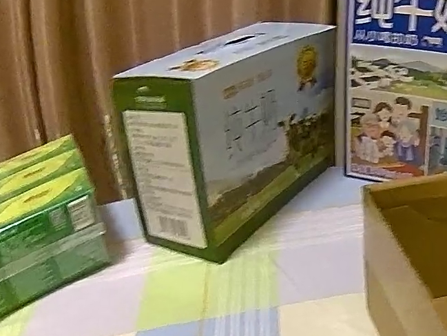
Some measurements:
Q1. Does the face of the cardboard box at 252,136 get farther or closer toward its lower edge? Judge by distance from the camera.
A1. farther

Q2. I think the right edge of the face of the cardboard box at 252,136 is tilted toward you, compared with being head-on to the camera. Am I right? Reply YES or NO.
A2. NO

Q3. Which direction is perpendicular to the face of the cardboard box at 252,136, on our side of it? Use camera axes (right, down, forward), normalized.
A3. (0.77, 0.13, -0.62)

